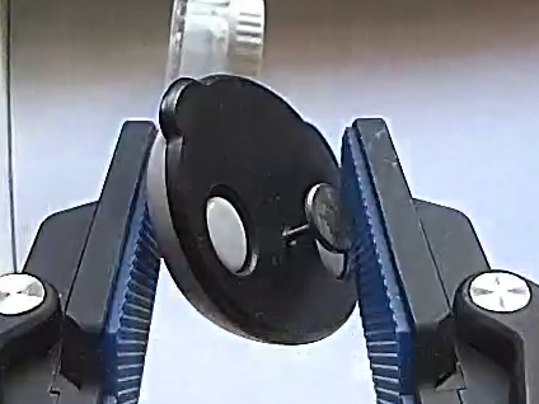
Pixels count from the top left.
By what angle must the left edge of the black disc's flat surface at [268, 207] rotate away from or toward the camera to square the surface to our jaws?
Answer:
turn it away from the camera by 39°
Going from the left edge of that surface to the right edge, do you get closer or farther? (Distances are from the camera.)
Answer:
farther
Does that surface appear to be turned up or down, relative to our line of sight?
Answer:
up
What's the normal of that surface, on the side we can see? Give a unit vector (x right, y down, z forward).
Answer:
(0.66, -0.23, -0.72)
